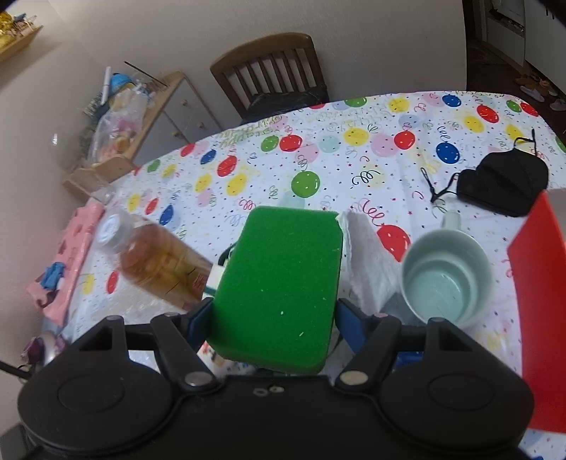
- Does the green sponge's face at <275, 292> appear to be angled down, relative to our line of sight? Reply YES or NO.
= NO
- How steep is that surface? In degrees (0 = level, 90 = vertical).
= 15°
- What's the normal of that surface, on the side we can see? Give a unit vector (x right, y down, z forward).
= (-0.10, -0.55, -0.83)
